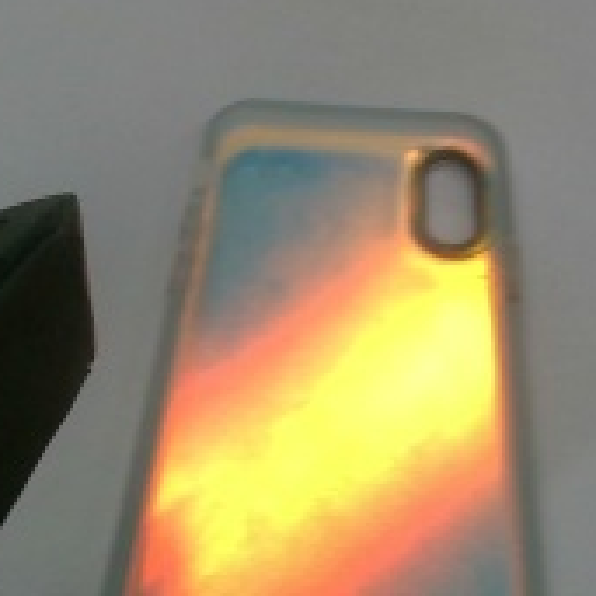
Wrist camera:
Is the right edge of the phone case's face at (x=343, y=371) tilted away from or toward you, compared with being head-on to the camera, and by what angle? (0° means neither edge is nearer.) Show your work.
Normal (right, down, forward): (0.01, -0.46, -0.89)
Result: Away from me by 4°
